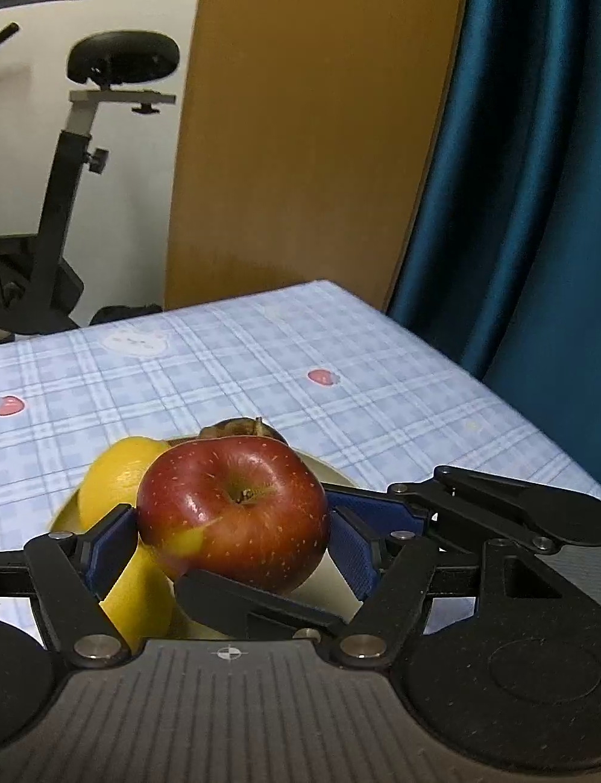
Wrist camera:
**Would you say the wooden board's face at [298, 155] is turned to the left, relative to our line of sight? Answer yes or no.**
no

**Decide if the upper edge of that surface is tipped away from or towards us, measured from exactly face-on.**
towards

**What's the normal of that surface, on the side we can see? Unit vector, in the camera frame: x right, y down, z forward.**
[0.14, 0.62, -0.77]

